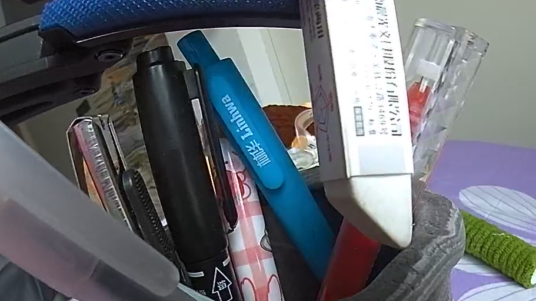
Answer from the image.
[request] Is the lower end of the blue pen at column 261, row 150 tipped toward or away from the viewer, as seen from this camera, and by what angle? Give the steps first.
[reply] Ends: lower column 331, row 273; upper column 191, row 32
Axis, upper to lower (right, down, forward): x=0.49, y=0.87, z=-0.11
Result: 8° toward
